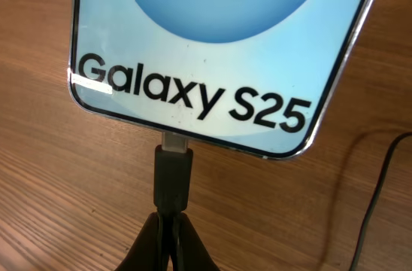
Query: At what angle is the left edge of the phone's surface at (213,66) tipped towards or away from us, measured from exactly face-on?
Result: Away by 1 degree
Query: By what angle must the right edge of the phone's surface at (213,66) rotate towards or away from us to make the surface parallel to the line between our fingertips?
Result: Turn it away from us by 11 degrees
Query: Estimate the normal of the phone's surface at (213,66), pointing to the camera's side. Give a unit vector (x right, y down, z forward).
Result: (-0.05, 0.23, -0.97)
